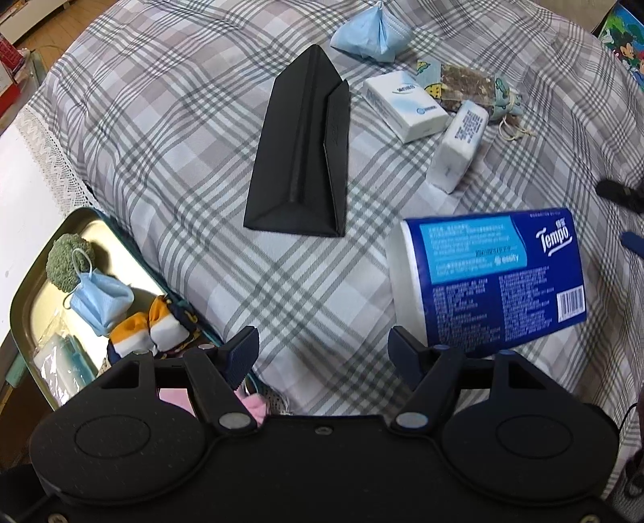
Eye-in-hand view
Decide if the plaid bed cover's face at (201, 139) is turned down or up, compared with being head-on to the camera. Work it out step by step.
Normal (right, down, forward): x=0.07, y=-0.19, z=-0.98
Result: up

